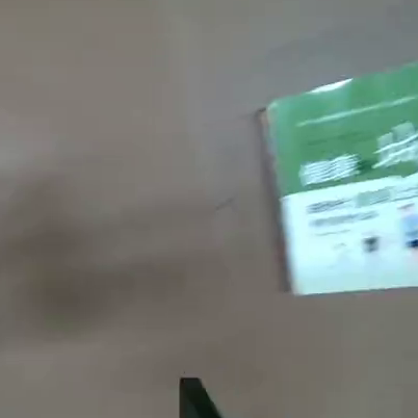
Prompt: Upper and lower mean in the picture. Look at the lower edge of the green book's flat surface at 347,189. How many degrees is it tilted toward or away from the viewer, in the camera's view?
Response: Away by 6°.

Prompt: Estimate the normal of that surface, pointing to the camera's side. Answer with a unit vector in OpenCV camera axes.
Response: (-0.07, 0.14, -0.99)

